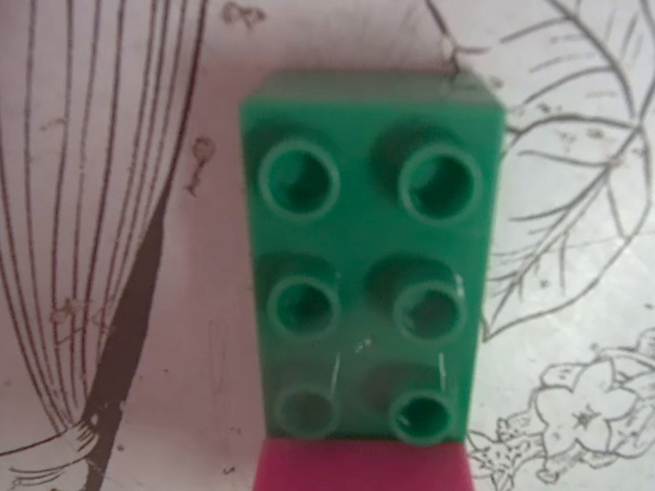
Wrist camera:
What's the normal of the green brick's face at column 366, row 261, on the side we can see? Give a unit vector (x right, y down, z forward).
(-0.08, 0.43, -0.90)

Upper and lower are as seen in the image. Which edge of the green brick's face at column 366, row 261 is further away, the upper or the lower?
Lower.

